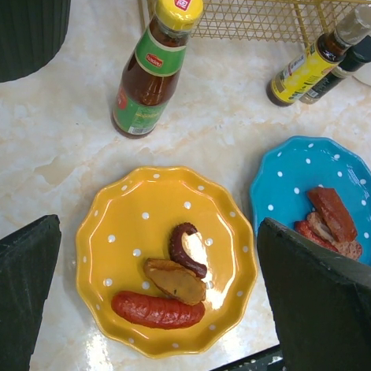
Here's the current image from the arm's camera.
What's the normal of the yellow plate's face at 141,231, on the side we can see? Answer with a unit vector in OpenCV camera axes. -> (0.30, -0.26, -0.92)
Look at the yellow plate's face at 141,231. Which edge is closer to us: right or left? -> left
